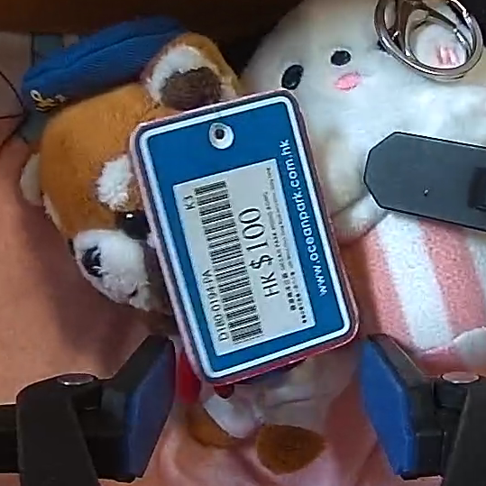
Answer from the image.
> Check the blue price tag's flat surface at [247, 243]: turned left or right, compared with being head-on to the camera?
Right.
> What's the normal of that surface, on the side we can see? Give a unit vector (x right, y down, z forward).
x=0.24, y=-0.01, z=-0.97
